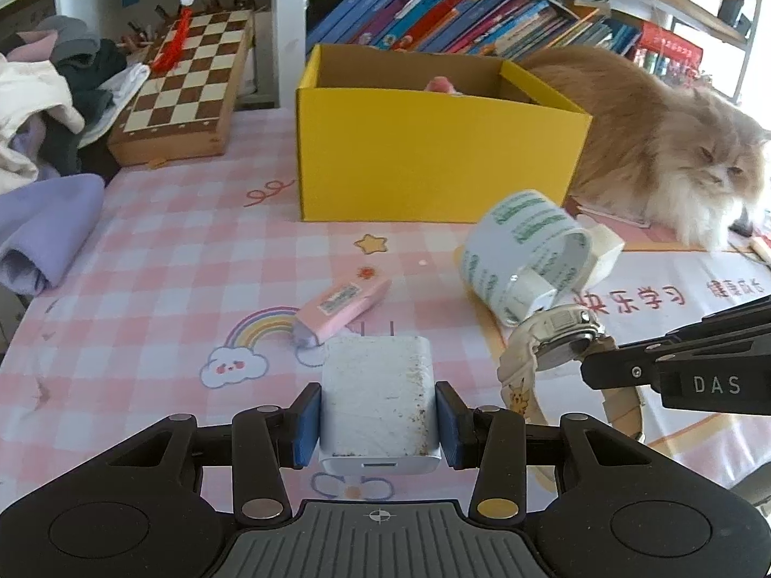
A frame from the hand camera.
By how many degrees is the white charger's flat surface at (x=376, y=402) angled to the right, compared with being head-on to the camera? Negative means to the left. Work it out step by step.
Normal (right, down, forward): (-0.02, -0.63, -0.77)
Result: -2

